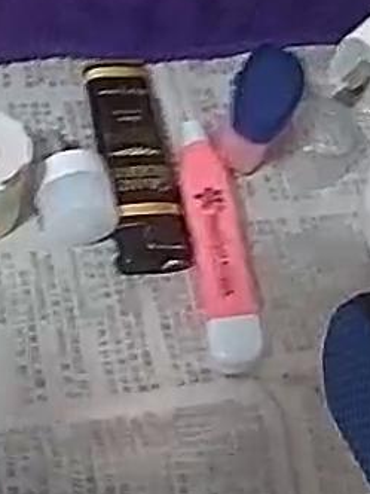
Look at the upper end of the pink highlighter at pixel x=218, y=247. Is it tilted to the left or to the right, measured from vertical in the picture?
left
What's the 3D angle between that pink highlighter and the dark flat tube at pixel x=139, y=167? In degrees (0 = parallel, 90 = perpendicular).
5°
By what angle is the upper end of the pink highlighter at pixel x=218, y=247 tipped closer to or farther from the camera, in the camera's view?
31° farther
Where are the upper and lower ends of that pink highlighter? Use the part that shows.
x=193, y=122 and x=241, y=372
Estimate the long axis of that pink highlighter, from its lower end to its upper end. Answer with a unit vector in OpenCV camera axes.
[-0.15, -0.85, 0.51]
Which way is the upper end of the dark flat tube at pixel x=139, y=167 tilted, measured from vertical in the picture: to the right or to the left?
left
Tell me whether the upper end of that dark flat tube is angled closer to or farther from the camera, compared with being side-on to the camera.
farther
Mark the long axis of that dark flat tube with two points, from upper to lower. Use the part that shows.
x=111, y=59 and x=164, y=275
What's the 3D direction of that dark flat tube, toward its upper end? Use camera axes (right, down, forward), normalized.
[-0.23, -0.86, 0.46]
